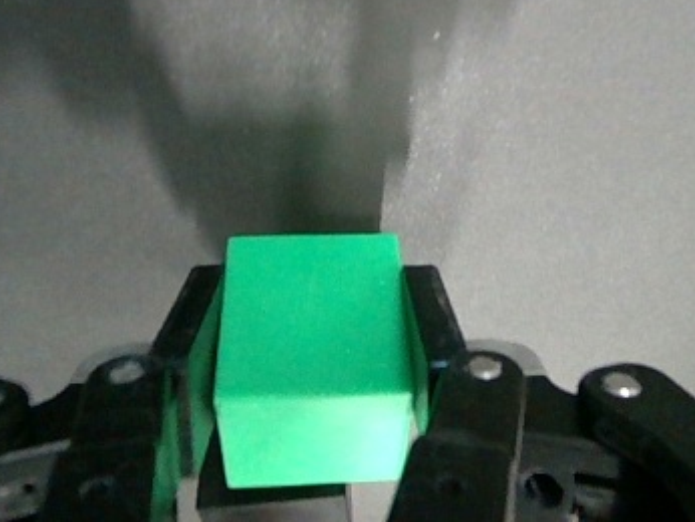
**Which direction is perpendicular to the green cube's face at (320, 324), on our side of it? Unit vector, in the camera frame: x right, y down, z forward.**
x=0.03, y=-0.59, z=-0.81

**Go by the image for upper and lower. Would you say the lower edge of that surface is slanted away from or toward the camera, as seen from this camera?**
toward the camera

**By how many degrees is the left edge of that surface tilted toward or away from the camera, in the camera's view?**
0°

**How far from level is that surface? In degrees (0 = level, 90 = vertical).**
86°

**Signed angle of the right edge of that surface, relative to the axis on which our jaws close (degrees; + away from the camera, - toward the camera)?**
4

